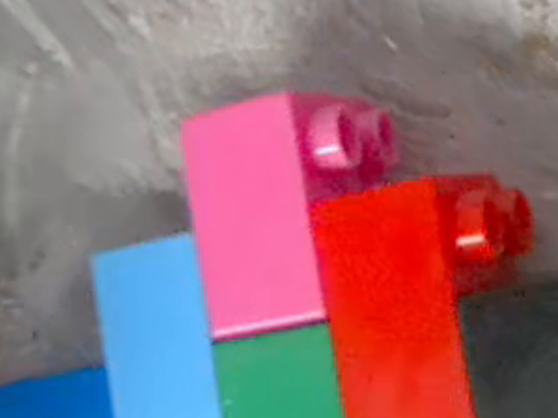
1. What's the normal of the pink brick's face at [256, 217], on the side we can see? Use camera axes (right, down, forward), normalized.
x=-0.49, y=-0.02, z=-0.87
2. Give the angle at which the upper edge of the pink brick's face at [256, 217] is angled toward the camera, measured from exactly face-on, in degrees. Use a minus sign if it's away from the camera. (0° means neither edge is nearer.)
-1
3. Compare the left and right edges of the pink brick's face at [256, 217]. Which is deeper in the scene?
left
